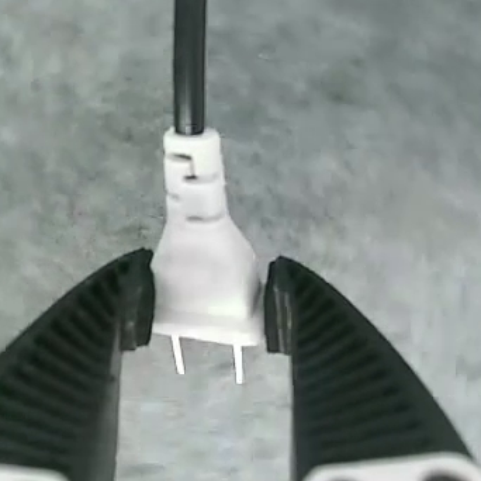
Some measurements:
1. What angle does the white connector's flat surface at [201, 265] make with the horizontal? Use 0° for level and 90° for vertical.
3 degrees
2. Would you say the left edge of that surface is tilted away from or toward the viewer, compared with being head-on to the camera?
away from the viewer
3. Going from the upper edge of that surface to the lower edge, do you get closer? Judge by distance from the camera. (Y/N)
N
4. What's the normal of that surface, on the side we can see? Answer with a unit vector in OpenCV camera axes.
[-0.10, 0.54, -0.83]
